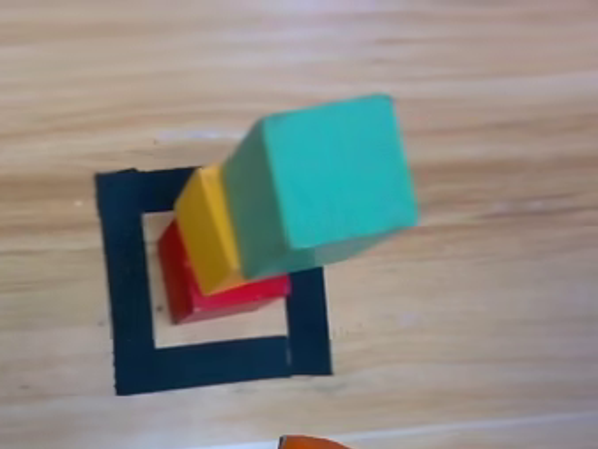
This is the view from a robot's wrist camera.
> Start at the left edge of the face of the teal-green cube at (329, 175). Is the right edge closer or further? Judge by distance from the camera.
Further
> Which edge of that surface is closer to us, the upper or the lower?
Lower
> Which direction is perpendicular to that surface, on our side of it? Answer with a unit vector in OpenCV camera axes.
(0.36, -0.26, -0.90)
